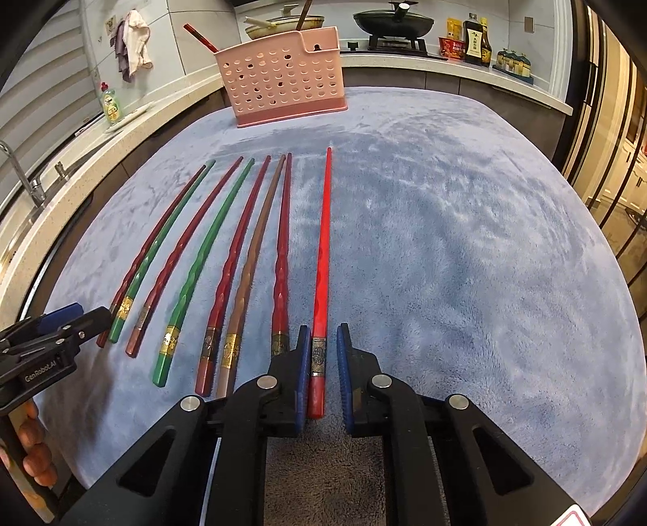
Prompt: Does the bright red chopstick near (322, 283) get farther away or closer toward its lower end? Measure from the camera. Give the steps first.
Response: Ends: lower (315, 419); upper (329, 147)
Axis, upper to lower (right, down, forward): x=-0.04, y=0.77, z=-0.63
Result: Closer.

